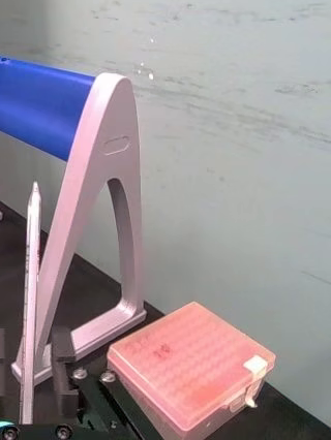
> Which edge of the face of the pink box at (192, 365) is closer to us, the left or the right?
left
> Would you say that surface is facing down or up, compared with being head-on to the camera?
up
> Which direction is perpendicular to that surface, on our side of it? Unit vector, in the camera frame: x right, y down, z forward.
[0.16, -0.86, -0.48]
